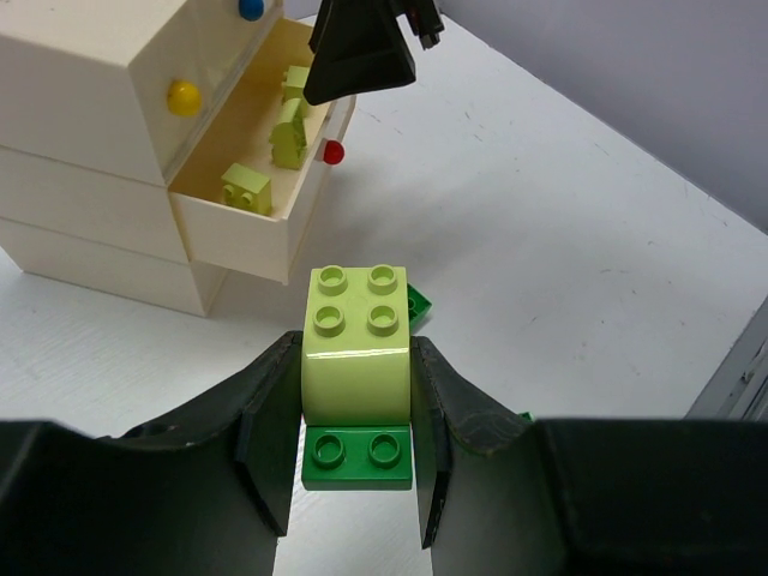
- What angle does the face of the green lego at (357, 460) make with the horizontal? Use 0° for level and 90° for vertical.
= 11 degrees
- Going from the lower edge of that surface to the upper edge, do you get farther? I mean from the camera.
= yes
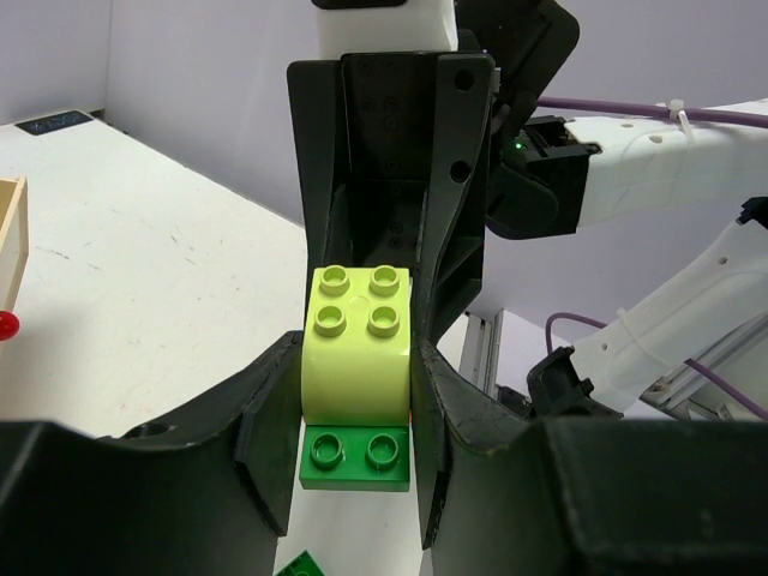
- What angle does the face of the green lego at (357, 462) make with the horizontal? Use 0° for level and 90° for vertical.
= 27 degrees
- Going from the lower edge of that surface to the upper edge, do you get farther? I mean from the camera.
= yes
